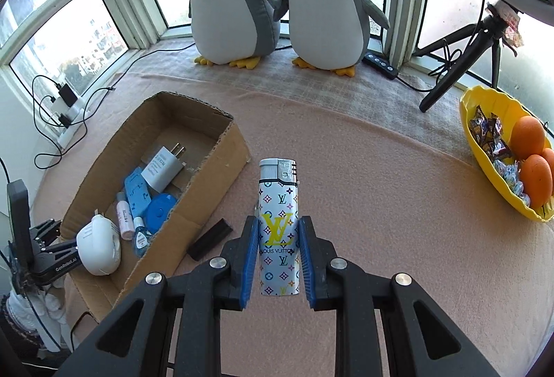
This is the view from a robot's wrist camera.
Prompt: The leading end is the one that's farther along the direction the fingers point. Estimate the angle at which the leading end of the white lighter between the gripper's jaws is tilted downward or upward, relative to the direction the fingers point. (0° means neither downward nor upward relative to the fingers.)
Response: up by 59 deg

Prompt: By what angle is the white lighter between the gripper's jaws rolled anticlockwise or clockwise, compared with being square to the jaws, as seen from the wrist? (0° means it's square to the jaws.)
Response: anticlockwise by 3 deg

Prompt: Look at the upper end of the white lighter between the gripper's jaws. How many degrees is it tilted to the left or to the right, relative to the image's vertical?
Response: left by 2 deg

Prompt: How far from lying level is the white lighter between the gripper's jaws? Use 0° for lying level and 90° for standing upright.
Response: 13 deg

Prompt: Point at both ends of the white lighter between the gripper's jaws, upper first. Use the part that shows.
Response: (275, 158) and (281, 295)

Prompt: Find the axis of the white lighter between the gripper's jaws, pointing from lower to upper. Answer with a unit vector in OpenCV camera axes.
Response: (-0.04, -0.98, 0.19)

